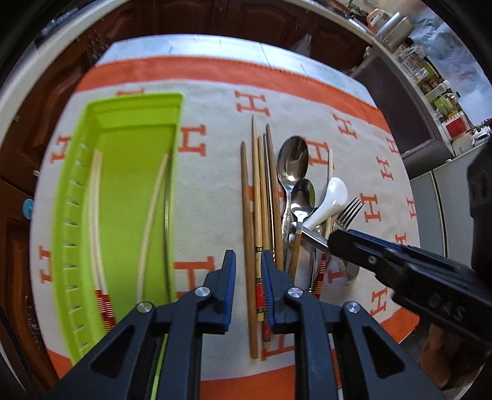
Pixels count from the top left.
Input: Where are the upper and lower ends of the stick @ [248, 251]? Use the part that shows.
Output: [242, 141] and [254, 358]
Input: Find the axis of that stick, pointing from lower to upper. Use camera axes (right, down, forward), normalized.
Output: [-0.05, -0.96, 0.29]
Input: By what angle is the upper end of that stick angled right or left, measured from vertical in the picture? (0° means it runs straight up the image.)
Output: 3 degrees left
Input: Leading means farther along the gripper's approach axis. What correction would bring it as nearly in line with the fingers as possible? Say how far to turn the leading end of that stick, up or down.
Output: turn it 60 degrees down
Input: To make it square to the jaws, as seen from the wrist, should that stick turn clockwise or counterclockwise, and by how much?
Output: turn it 4 degrees clockwise
